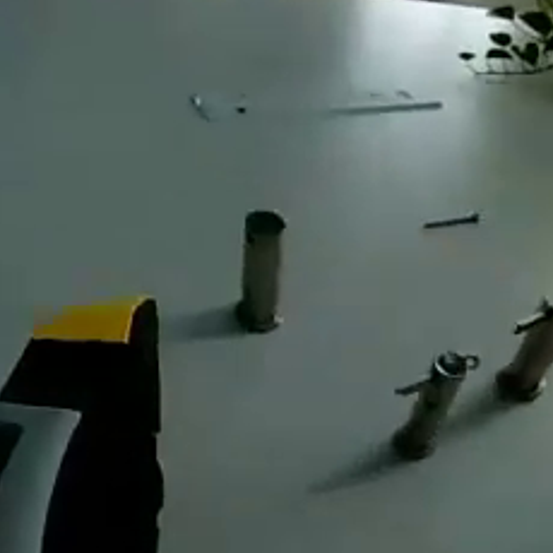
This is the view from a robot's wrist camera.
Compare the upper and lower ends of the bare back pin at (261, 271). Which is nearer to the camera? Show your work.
Ends: lower (256, 332); upper (267, 210)
Axis, upper to lower (right, down, forward): x=-0.10, y=0.76, z=0.64
Result: upper
